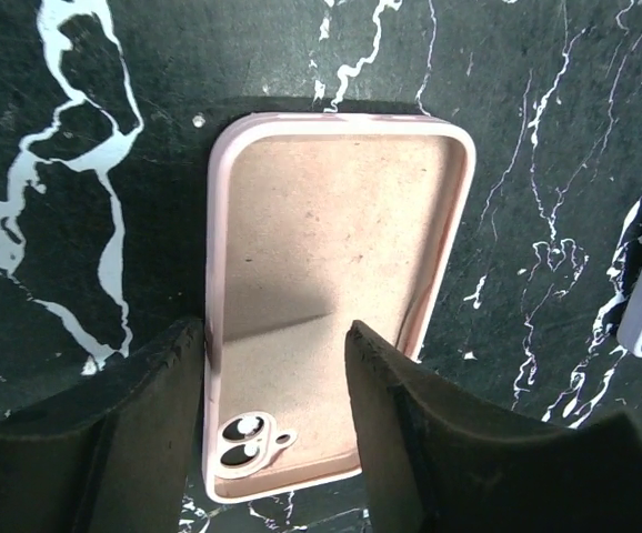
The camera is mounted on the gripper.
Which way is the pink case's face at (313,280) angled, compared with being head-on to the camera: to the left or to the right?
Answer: Right
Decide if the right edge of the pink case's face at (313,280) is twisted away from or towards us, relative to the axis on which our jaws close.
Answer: Away
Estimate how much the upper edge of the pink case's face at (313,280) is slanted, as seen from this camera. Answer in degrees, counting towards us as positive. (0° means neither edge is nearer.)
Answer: 35
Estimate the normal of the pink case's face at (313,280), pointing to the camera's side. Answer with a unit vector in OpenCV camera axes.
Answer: (0.35, 0.52, -0.78)
